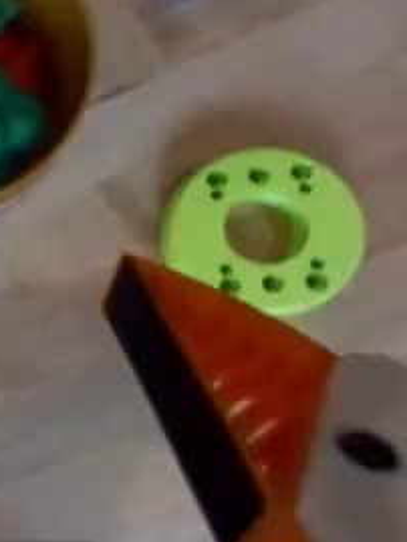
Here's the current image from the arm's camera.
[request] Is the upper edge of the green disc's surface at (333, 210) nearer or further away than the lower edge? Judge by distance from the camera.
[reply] further away
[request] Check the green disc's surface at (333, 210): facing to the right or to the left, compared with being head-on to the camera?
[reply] right
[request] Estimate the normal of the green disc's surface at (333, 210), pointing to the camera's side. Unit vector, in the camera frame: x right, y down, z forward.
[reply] x=0.27, y=-0.22, z=-0.94
